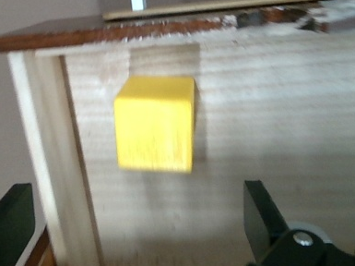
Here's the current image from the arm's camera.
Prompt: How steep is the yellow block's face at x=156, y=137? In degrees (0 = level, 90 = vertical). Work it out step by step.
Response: Normal (right, down, forward): x=-0.07, y=0.49, z=-0.87
Up: x=-0.09, y=0.49, z=-0.87
Result: 1 degree

